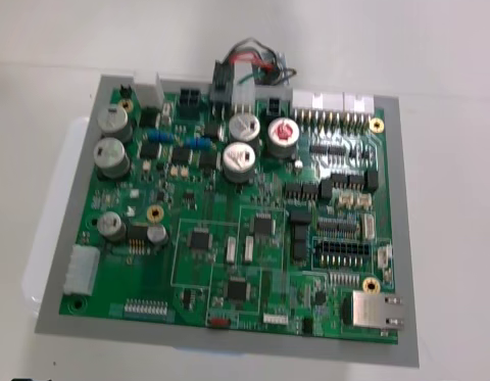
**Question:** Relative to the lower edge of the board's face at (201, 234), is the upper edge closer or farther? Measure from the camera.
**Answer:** Farther.

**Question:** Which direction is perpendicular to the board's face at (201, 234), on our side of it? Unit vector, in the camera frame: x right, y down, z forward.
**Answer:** x=0.01, y=-0.39, z=-0.92

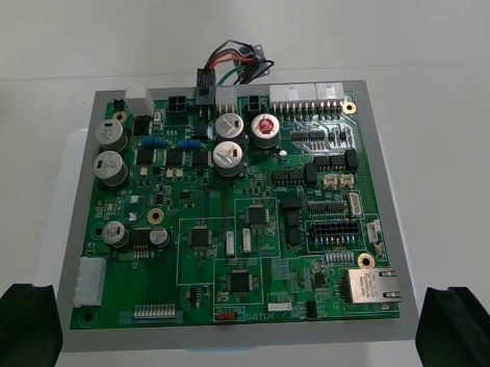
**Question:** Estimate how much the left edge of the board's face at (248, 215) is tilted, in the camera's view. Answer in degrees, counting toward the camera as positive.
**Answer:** -2

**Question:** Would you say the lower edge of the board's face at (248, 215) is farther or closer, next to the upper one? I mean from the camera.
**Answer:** Closer.

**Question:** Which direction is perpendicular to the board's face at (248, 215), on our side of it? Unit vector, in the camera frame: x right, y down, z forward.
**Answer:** x=-0.04, y=-0.35, z=-0.94

